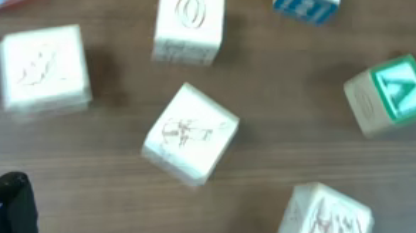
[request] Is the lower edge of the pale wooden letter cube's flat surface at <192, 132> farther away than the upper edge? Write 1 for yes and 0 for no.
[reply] 0
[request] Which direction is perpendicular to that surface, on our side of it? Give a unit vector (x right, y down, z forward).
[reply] [0.15, -0.21, -0.97]
